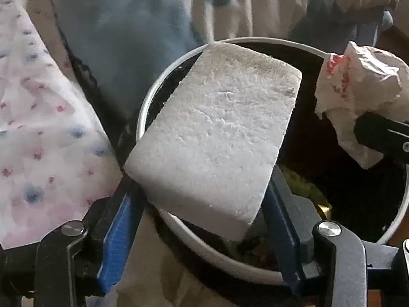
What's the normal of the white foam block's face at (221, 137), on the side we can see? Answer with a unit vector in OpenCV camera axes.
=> [0.03, -0.48, -0.88]
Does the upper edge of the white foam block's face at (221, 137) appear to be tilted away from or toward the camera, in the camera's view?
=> away
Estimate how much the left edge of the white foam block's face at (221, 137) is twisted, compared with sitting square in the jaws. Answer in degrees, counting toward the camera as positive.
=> 0
